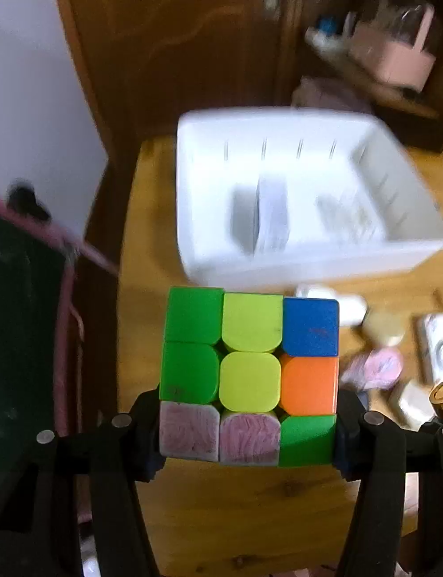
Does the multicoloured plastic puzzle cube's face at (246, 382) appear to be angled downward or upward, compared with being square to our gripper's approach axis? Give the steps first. Normal (right, down, forward): [-0.05, -0.26, -0.97]
Fingers: [0.07, -0.23, 0.97]
Result: Up.
